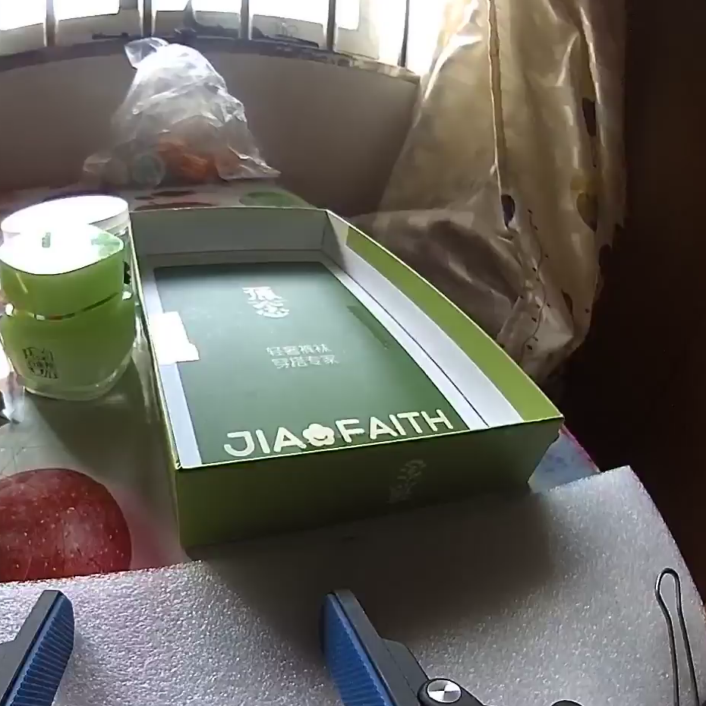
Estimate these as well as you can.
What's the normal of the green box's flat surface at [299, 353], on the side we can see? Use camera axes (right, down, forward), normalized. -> [0.20, -0.84, -0.51]
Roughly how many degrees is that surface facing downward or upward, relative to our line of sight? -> 58° up
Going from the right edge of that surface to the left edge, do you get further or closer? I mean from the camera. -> Closer
